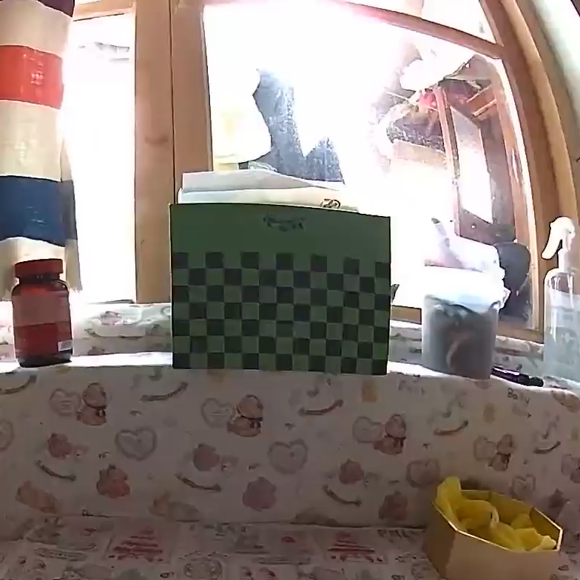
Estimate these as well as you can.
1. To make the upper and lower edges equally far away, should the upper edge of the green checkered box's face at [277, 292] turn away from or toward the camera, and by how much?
0 deg
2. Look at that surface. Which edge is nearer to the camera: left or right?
Left
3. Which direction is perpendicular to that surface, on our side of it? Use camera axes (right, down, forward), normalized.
(0.17, -0.01, -0.99)
